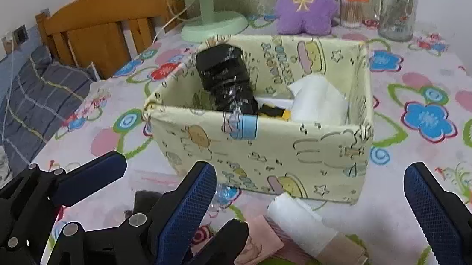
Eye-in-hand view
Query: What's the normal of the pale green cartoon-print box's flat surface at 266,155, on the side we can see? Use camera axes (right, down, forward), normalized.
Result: [-0.32, 0.69, -0.65]
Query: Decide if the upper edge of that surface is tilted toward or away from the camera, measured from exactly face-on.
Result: toward
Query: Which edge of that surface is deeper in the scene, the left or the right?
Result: left
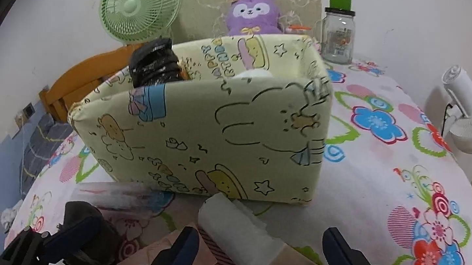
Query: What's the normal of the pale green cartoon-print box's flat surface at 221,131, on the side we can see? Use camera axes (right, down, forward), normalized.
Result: [-0.20, 0.60, -0.77]
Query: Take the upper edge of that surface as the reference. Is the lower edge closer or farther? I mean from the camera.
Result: farther
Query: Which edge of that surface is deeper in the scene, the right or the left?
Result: left
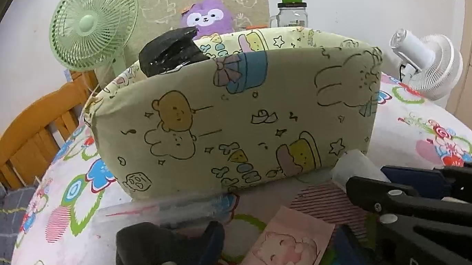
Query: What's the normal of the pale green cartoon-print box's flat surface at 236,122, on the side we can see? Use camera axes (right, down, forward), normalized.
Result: [0.16, 0.53, -0.83]
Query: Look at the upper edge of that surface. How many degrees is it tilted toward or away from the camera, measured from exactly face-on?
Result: toward by 30°
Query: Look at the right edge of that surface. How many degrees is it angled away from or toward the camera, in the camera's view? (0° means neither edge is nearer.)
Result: away by 10°
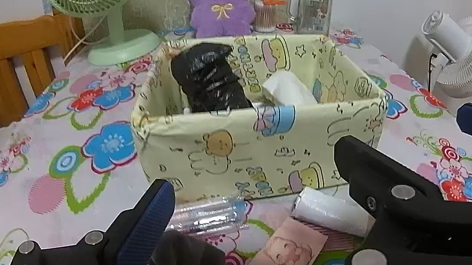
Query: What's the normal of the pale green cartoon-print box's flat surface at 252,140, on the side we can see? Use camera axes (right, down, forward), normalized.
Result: [0.12, 0.63, -0.76]
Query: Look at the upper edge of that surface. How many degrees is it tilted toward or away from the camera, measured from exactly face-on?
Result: toward by 42°
